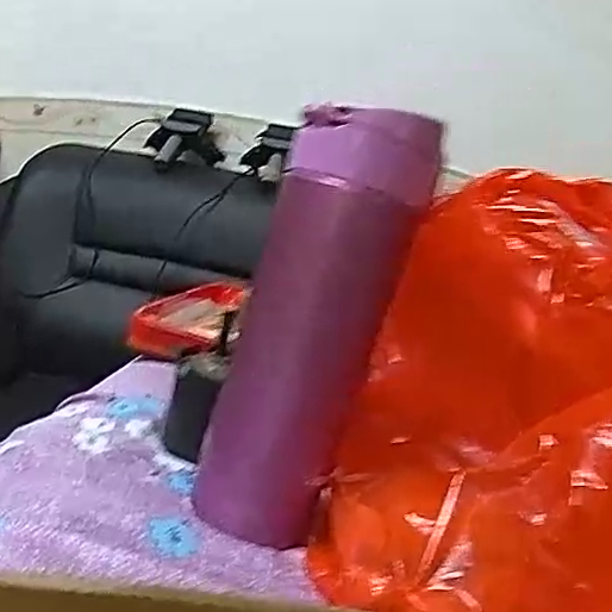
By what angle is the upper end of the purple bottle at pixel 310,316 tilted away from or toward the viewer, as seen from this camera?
toward by 4 degrees
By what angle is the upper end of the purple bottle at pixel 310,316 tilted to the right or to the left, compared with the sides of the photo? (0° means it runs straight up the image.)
right by 18 degrees
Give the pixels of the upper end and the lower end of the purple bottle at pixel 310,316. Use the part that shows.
378,99 and 239,537
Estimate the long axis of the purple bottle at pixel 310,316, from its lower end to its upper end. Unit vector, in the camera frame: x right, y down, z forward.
(0.30, -0.95, -0.05)
